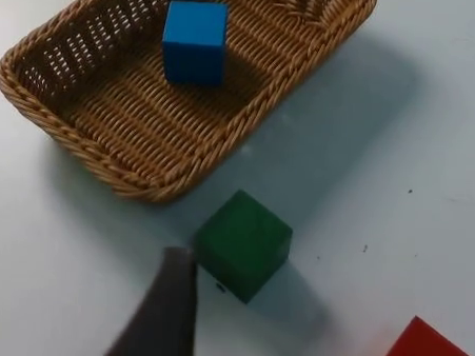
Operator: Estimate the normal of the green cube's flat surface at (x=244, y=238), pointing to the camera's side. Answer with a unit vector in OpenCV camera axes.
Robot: (0.04, -0.49, -0.87)
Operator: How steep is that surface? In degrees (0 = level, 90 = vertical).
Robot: 1°.
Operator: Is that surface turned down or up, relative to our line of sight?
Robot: Up.
